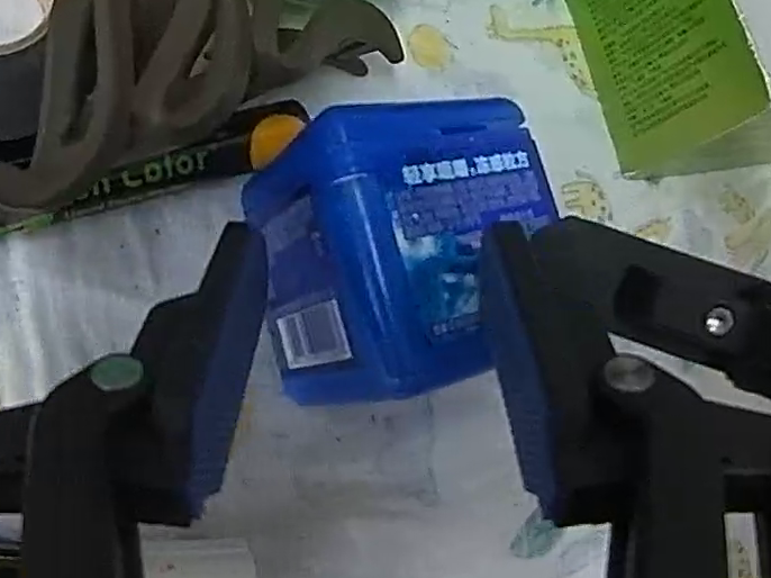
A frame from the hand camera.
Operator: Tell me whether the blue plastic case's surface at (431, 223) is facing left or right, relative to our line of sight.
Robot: Right
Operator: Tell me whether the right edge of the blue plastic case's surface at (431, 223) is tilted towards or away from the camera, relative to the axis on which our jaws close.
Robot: Away
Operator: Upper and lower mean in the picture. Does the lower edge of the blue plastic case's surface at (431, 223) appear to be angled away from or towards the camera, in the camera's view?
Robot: Towards
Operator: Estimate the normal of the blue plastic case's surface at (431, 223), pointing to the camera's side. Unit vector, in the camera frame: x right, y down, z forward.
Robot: (0.47, -0.13, -0.88)
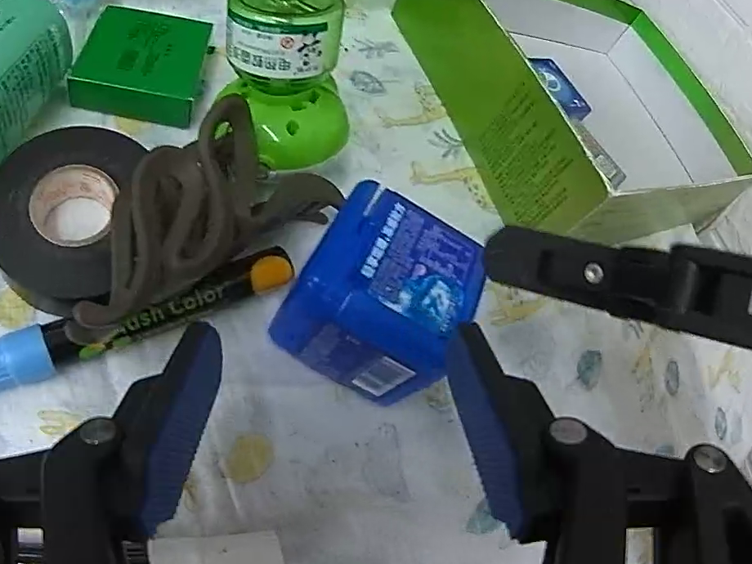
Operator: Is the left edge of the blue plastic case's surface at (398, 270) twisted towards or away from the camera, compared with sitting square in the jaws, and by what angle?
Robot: Towards by 16°
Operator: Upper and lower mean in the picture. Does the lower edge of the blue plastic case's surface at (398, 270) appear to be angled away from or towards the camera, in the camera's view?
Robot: Towards
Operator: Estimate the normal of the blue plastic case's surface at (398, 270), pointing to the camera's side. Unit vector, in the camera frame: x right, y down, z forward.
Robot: (0.35, -0.42, -0.84)
